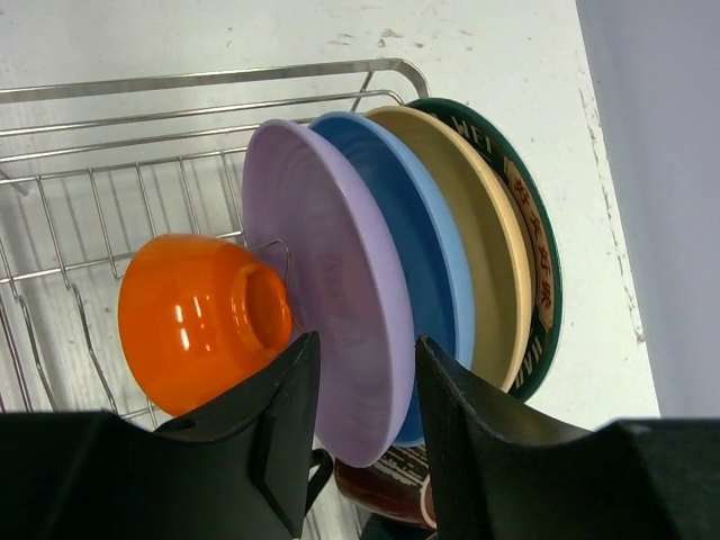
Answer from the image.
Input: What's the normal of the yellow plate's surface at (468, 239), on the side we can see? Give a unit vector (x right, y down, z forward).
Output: (-0.81, 0.18, -0.56)
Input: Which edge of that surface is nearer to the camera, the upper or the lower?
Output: the upper edge
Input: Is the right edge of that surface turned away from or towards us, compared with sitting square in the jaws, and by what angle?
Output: 53 degrees towards us
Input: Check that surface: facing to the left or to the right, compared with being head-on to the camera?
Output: to the left
